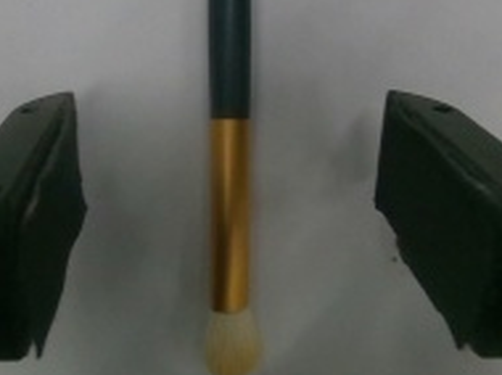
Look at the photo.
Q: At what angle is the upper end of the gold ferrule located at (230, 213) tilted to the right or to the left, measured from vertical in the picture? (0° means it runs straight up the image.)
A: 1° to the right
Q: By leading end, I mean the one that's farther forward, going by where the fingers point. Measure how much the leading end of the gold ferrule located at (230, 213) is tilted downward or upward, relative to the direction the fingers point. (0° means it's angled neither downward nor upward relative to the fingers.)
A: 73° upward
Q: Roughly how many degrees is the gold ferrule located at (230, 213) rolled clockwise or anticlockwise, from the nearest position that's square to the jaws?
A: 1° clockwise
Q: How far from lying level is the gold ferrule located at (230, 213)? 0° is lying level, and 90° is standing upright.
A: 0°
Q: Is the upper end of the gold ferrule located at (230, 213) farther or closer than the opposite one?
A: closer
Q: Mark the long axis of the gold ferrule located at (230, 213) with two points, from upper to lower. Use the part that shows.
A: (232, 119) and (227, 312)
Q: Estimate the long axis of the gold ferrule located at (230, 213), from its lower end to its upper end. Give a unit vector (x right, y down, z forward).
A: [0.03, -0.99, -0.16]
